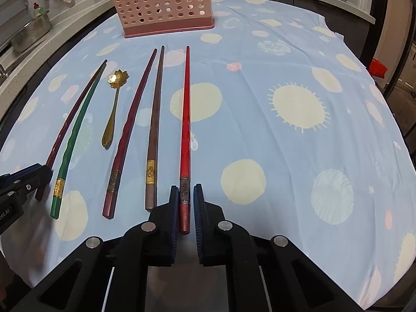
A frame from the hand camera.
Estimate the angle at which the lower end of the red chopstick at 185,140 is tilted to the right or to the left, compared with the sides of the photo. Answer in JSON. {"direction": "left", "degrees": 1}
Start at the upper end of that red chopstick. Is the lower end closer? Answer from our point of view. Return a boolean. true
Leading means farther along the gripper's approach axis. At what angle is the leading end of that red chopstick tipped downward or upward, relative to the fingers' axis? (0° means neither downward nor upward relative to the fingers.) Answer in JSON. {"direction": "up", "degrees": 43}
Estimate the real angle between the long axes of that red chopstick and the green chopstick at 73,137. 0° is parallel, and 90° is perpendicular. 4 degrees
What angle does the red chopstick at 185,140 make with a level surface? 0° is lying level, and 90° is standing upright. 0 degrees
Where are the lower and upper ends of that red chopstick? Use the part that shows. 183,234 and 187,46
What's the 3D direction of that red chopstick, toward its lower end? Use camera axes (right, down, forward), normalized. (0.04, 0.87, -0.49)
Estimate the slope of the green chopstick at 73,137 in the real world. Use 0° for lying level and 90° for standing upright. 1 degree
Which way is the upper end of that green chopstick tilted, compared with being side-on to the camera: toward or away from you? away
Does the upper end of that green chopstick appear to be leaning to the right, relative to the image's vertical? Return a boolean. true
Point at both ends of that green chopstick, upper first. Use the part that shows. 107,60 and 54,218
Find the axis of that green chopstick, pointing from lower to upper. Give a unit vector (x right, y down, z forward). (-0.11, -0.86, 0.49)
